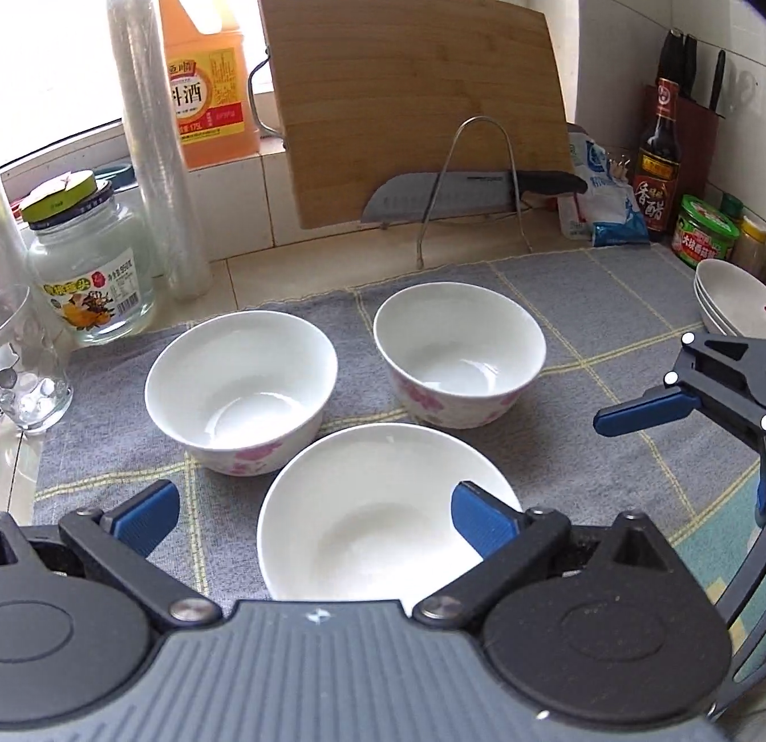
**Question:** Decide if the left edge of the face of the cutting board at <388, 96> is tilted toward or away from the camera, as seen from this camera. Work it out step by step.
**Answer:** Normal (right, down, forward): x=0.42, y=0.36, z=-0.83
Result: Toward the camera

